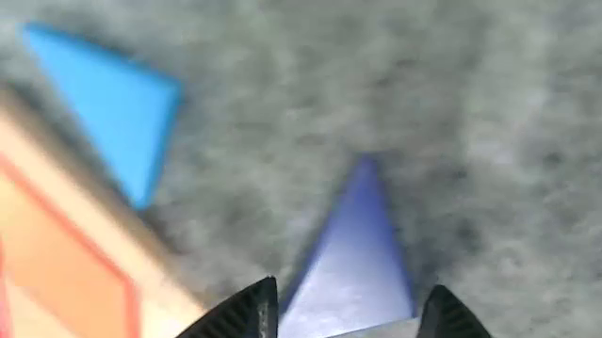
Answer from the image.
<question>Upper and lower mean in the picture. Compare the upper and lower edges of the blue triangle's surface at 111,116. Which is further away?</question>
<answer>Lower</answer>
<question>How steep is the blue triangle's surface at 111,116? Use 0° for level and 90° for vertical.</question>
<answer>2°</answer>
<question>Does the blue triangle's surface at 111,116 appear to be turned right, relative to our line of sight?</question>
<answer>No</answer>
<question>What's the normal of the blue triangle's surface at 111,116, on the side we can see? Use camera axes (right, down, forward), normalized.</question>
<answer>(-0.08, 0.32, -0.94)</answer>
